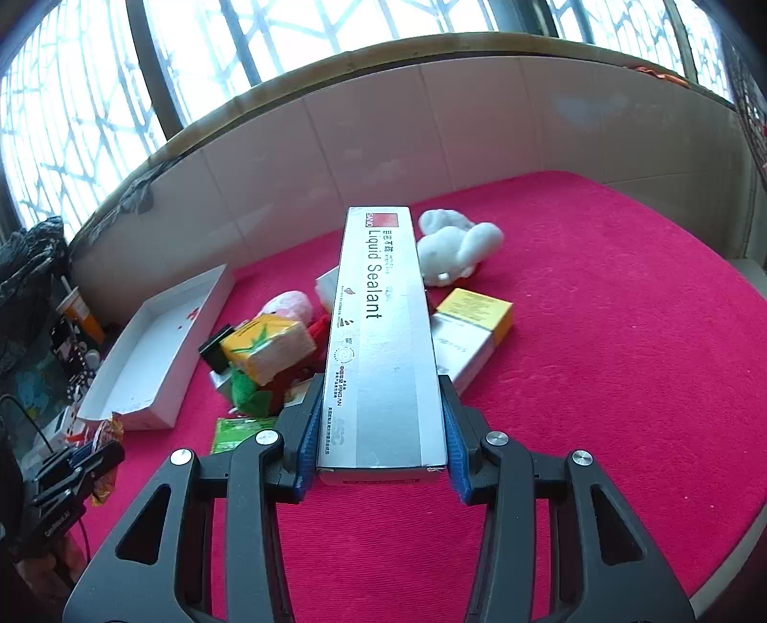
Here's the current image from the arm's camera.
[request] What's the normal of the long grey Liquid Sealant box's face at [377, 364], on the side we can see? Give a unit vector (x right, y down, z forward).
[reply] (0.00, -0.69, -0.72)
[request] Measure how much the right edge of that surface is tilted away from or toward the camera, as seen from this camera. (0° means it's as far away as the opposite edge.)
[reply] 1 deg toward
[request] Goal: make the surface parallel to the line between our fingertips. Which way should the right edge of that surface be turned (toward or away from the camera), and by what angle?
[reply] turn it 1 deg away from the camera
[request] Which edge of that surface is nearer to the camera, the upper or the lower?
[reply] lower
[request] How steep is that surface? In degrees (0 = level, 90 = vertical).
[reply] 18 deg
